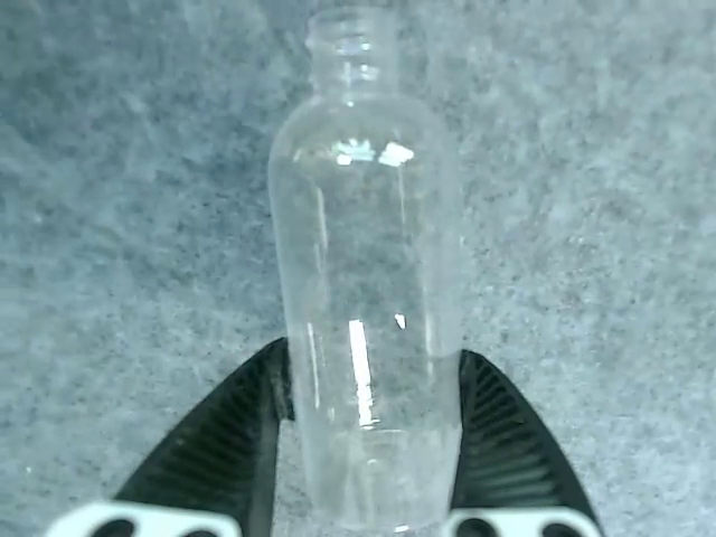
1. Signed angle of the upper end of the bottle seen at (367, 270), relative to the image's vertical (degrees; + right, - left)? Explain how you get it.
Ends: upper (365, 7); lower (368, 534)
Result: 0
